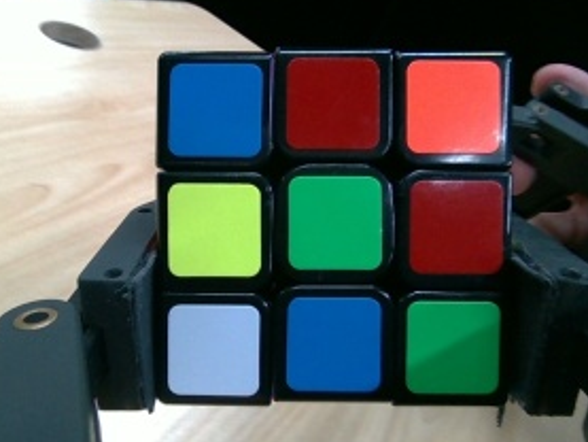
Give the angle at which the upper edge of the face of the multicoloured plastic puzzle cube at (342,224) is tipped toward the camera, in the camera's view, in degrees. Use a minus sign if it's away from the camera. 2
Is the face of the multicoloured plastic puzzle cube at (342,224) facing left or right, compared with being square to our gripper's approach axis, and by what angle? left by 4°
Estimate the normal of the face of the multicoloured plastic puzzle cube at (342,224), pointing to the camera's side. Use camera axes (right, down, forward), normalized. [-0.01, 0.03, -1.00]
